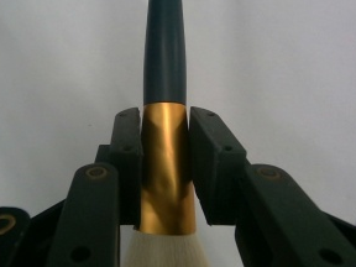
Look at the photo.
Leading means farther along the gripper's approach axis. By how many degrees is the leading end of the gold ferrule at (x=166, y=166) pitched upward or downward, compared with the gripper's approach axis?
60 degrees up
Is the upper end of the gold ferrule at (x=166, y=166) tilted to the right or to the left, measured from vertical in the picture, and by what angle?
4 degrees left
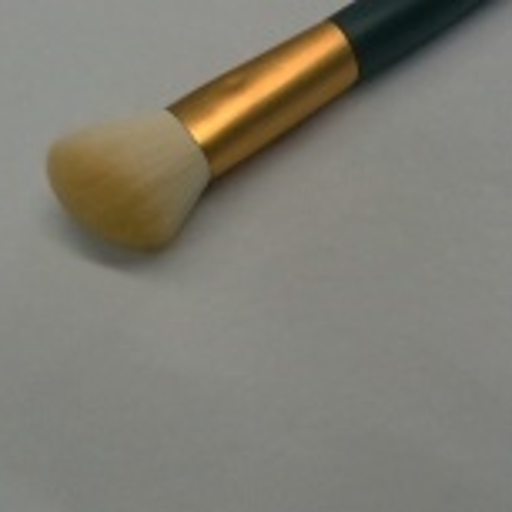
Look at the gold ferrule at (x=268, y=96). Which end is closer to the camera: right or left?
Left
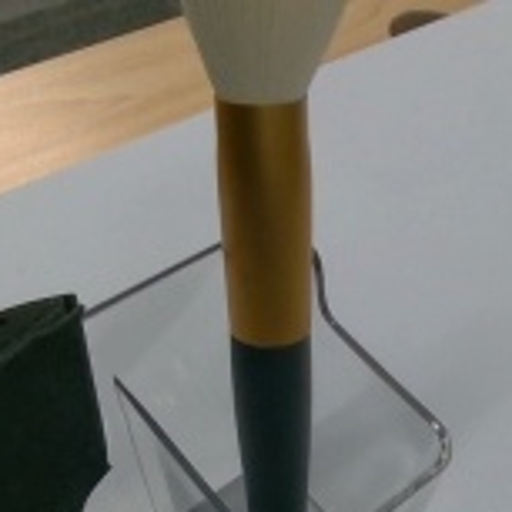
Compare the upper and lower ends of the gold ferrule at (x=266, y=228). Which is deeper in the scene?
Lower
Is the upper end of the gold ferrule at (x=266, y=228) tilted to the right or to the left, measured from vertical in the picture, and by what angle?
3 degrees left
